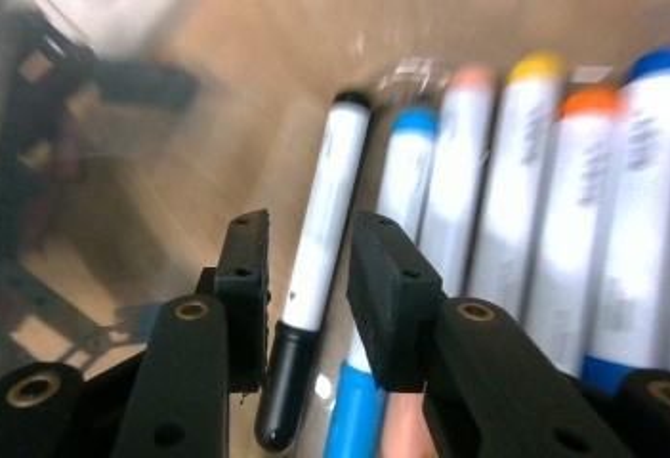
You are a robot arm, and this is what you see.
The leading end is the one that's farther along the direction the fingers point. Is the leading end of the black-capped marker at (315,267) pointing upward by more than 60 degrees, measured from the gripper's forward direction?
Yep.
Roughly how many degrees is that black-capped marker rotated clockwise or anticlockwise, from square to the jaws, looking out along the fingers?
Clockwise by 13 degrees.
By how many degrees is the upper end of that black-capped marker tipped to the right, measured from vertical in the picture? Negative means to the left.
13
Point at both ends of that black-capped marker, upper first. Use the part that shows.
(354,92) and (272,451)
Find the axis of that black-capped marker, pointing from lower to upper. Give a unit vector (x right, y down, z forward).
(0.22, -0.97, 0.05)
